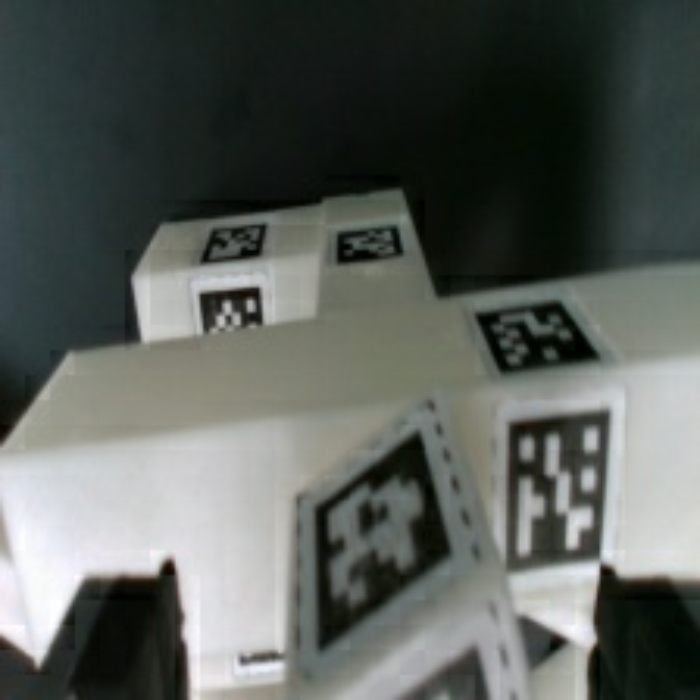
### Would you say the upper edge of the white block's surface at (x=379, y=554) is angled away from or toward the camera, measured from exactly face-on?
Away from the camera.

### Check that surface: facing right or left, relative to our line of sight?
Left.

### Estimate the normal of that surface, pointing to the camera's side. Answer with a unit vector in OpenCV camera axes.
[-0.39, -0.82, -0.42]

